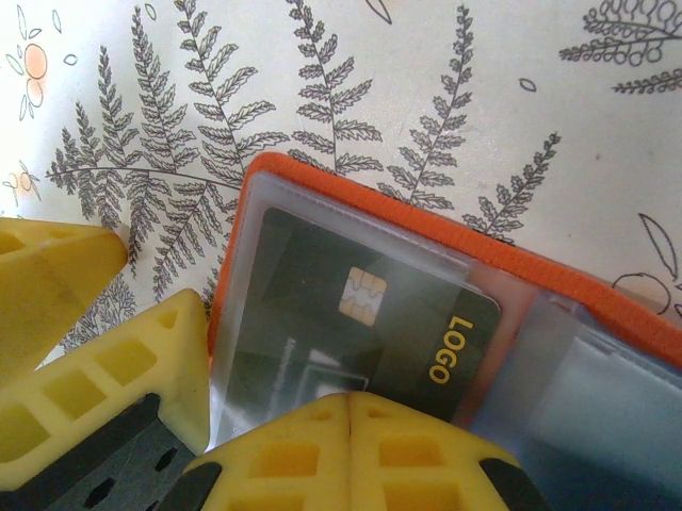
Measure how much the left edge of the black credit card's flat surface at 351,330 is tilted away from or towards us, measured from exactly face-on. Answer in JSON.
{"direction": "away", "degrees": 28}
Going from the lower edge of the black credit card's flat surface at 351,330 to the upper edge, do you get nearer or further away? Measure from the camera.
nearer
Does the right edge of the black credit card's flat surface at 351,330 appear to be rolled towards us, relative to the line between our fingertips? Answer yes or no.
yes
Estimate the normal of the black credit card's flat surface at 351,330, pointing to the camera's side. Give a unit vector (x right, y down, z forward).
(-0.46, 0.21, -0.87)
